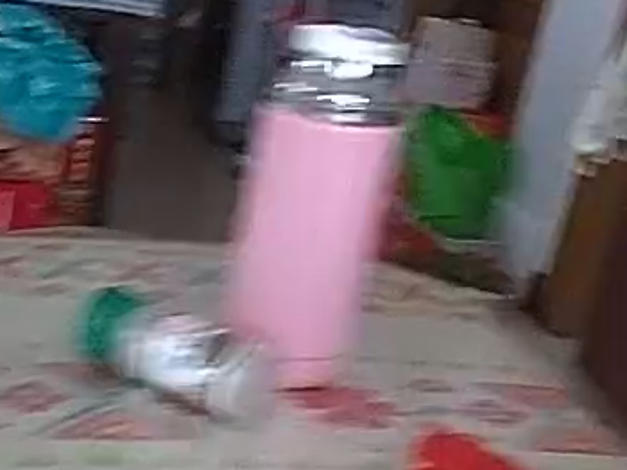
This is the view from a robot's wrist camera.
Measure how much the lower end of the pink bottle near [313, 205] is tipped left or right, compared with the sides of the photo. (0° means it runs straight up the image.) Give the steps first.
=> Ends: lower [279, 385]; upper [352, 27]
Result: Left by 12 degrees
